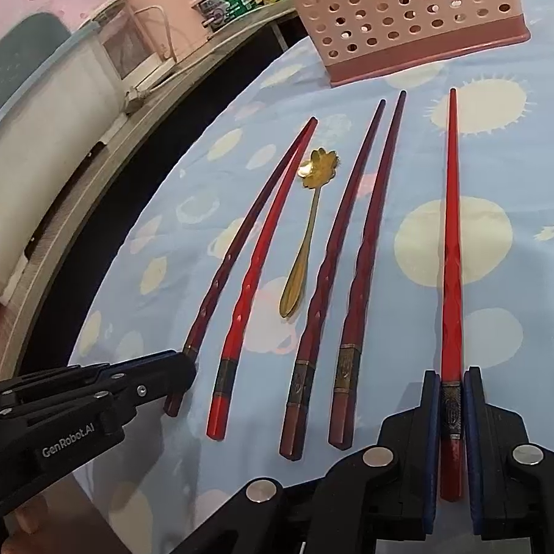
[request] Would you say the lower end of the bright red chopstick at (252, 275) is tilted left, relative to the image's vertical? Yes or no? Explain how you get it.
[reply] Ends: lower (215, 440); upper (315, 118)
Result: Yes.
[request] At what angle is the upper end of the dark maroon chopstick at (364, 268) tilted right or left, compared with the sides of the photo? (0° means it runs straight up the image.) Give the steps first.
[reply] Ends: upper (403, 91); lower (339, 449)
Result: 10° right.
